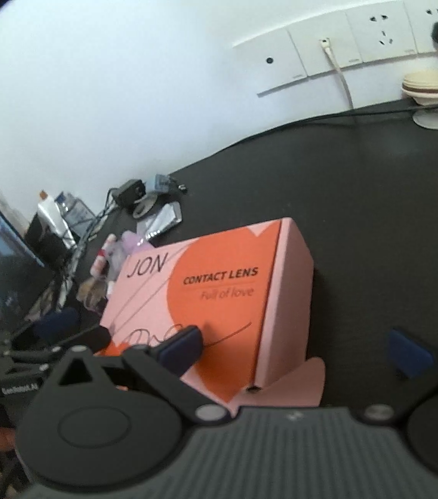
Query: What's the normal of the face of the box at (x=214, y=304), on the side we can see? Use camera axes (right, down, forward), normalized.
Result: [-0.54, -0.60, -0.59]
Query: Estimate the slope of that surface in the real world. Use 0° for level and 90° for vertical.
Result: 0 deg.
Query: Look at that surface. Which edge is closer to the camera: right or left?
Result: The right edge.
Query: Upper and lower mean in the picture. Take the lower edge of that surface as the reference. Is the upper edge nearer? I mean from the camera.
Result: No.
